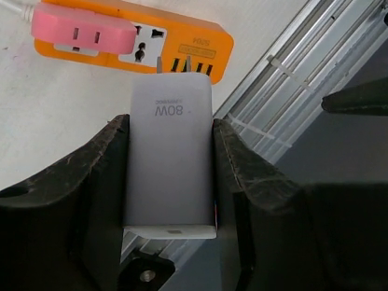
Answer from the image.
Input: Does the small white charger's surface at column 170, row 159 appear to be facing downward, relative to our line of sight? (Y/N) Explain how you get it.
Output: Normal (right, down, forward): x=-0.08, y=-0.27, z=-0.96
Result: N
